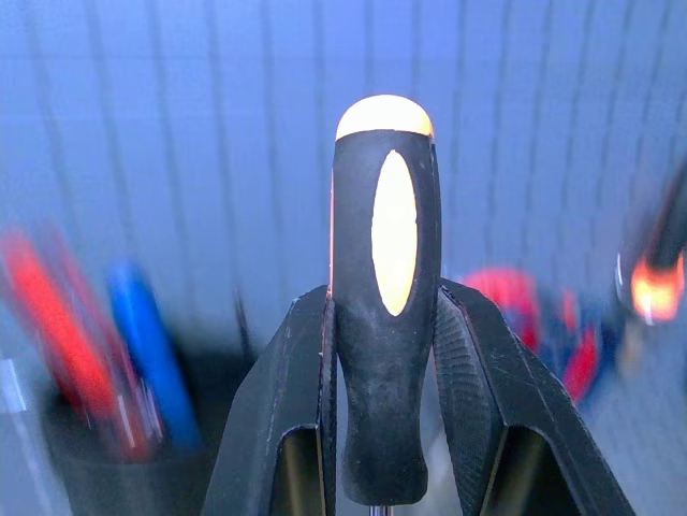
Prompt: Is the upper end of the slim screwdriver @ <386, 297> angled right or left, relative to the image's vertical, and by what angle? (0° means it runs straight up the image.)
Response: 2° right

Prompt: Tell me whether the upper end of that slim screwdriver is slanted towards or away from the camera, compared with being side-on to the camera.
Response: towards the camera

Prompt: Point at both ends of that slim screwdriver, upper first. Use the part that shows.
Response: <393, 95> and <377, 514>

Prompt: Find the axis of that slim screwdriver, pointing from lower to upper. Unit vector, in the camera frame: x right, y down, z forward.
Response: x=0.02, y=-0.99, z=-0.12

